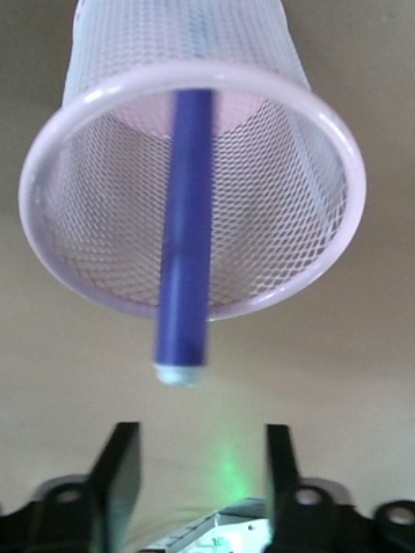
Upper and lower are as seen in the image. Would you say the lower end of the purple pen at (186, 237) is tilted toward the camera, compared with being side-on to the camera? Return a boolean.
true
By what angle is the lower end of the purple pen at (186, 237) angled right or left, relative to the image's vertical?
left by 4 degrees
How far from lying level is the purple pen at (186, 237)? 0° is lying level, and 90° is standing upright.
62 degrees
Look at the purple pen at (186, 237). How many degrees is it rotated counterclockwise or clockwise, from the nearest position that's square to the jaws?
clockwise by 3 degrees
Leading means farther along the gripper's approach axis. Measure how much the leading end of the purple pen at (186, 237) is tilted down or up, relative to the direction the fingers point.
up by 70 degrees
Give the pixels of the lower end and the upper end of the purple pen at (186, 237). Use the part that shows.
(177, 384) and (196, 89)
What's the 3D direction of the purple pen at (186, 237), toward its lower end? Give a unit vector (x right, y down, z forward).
x=-0.05, y=0.97, z=-0.22
